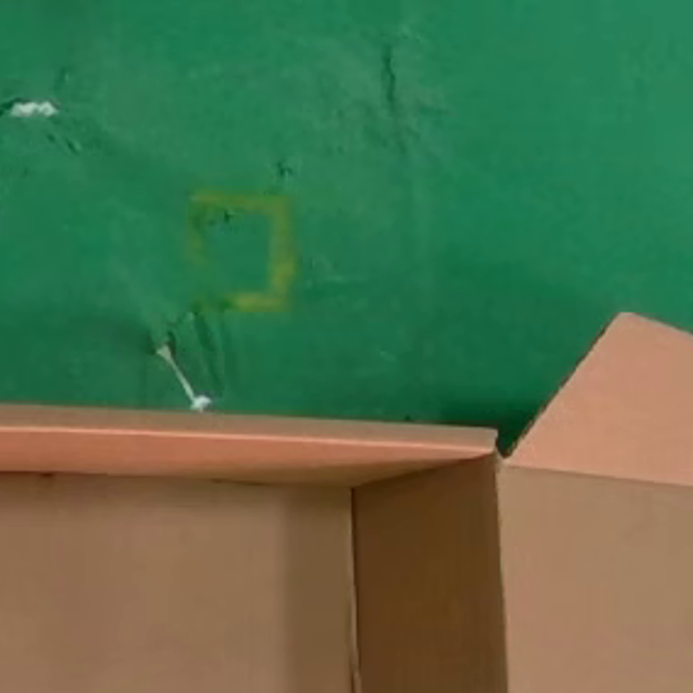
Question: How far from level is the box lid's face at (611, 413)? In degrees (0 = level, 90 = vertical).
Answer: 28°

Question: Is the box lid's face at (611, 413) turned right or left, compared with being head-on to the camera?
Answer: right

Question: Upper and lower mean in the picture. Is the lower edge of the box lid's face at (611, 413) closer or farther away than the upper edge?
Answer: farther away

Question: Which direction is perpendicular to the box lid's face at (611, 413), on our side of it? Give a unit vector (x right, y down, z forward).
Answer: (0.74, 0.26, -0.62)

